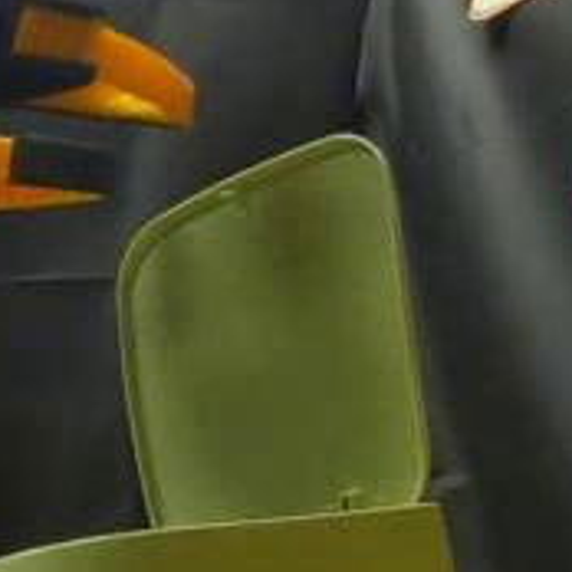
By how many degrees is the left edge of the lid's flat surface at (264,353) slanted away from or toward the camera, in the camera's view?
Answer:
Away by 40°
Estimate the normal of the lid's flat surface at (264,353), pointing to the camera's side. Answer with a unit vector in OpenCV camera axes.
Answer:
[-0.63, -0.10, -0.77]
